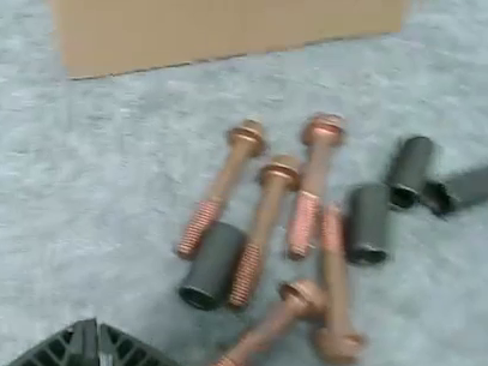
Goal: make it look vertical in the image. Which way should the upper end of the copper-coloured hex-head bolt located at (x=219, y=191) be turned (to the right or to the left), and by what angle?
Turn it left by 31°.

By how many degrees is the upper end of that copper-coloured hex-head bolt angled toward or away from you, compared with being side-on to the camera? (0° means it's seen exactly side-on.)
Away by 33°.

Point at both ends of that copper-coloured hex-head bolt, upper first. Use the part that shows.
(x=259, y=123) and (x=181, y=256)

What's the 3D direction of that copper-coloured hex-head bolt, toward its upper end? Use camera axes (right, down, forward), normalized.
x=0.40, y=-0.73, z=0.56

